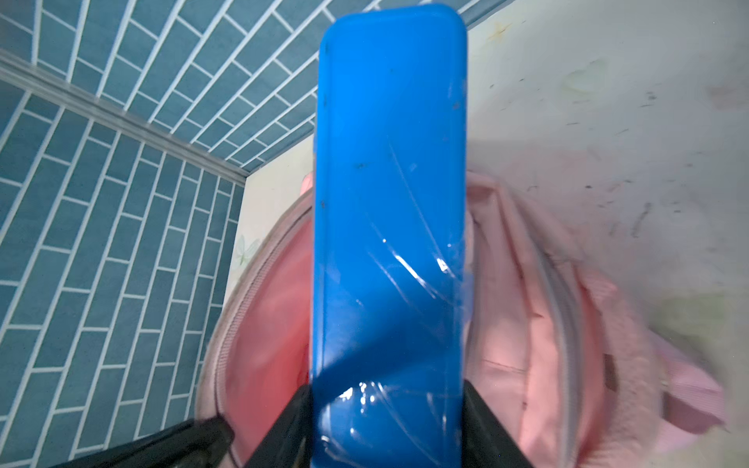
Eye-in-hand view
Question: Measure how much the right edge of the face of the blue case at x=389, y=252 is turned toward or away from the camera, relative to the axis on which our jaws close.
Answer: 6° toward

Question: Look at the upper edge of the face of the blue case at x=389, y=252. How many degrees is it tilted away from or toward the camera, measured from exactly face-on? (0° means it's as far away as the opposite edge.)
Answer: 1° away

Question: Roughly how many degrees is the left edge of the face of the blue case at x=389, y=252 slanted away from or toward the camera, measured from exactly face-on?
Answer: 4° away

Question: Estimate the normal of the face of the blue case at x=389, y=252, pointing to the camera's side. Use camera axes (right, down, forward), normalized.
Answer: x=-0.12, y=-0.08, z=-0.99

